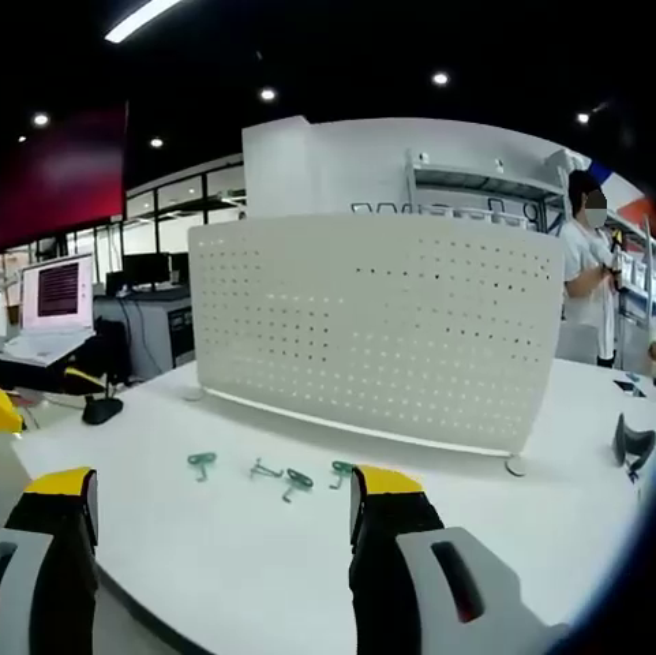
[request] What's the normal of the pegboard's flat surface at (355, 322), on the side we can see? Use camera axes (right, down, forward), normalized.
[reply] (-0.28, 0.22, -0.94)
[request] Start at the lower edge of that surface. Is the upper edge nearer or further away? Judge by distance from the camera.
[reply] nearer
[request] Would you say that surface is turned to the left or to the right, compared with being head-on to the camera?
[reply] left
